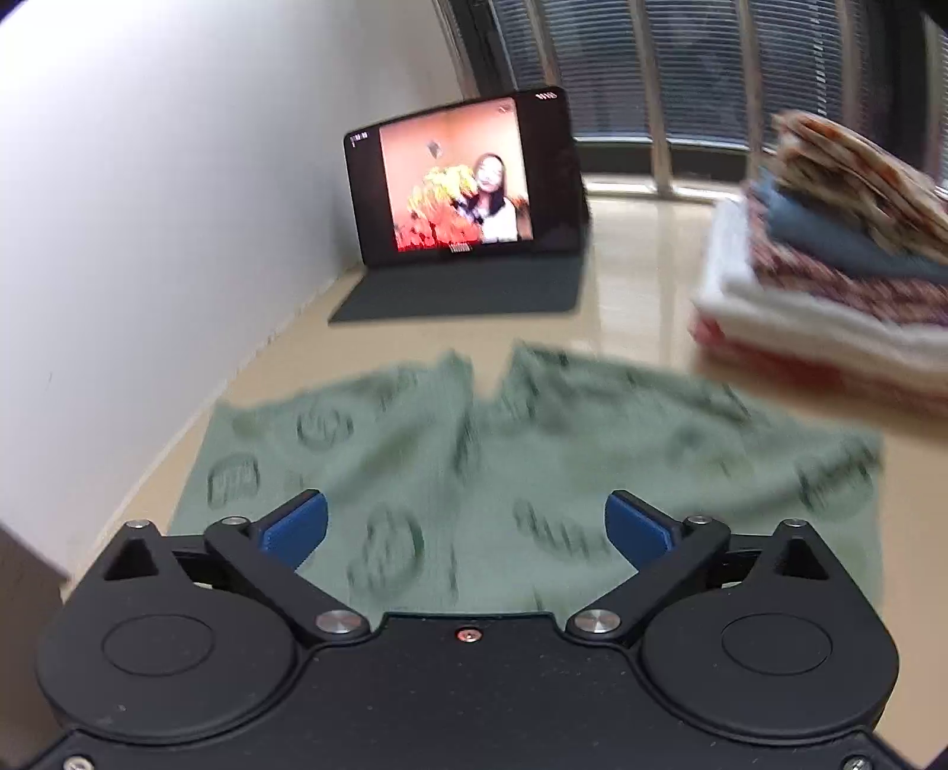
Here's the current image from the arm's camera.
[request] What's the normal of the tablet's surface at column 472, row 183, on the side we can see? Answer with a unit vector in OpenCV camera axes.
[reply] (-0.36, 0.42, -0.84)
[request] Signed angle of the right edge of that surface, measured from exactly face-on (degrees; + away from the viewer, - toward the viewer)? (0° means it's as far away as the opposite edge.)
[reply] -21
